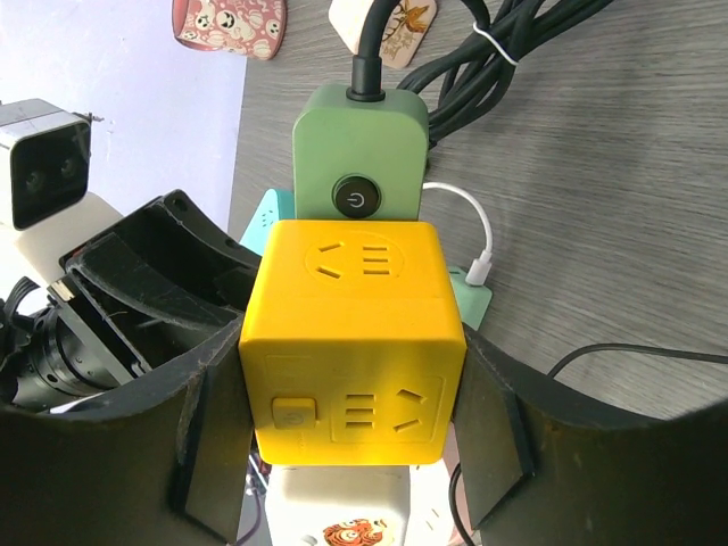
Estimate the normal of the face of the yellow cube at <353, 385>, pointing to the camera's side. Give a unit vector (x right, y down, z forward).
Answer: x=0.01, y=0.51, z=-0.86
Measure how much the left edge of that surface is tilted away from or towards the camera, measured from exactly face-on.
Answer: 0 degrees
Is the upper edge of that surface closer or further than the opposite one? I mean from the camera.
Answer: closer
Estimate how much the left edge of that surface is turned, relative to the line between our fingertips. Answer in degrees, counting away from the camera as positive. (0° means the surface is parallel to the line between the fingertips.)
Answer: -1
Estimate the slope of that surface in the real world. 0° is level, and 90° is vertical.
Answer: 61 degrees
